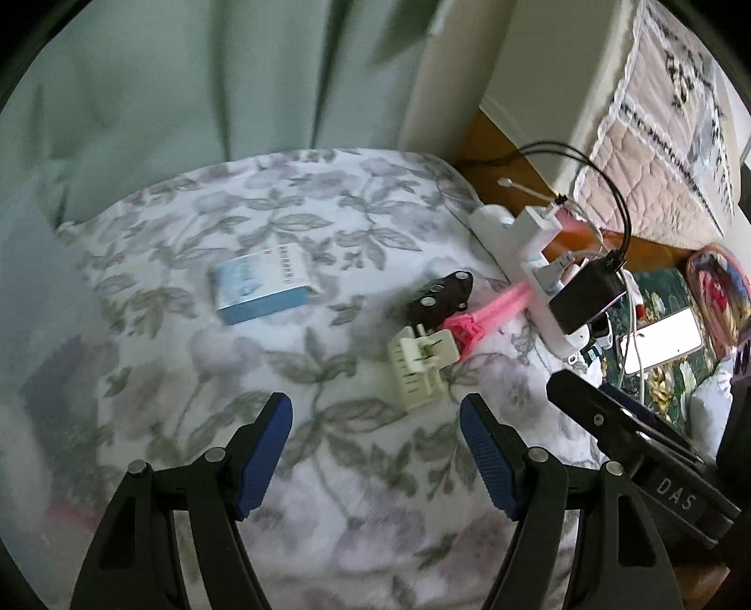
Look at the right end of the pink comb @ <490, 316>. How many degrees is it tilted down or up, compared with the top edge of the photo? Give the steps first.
Ends: right <532, 289>; left <448, 343>
Result: Up by 33 degrees

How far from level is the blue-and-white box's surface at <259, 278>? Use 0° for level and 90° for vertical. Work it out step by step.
Normal (right, down, forward): [0.13, -0.50, -0.86]
Up: [0.14, -0.54, -0.83]
Result: 3 degrees

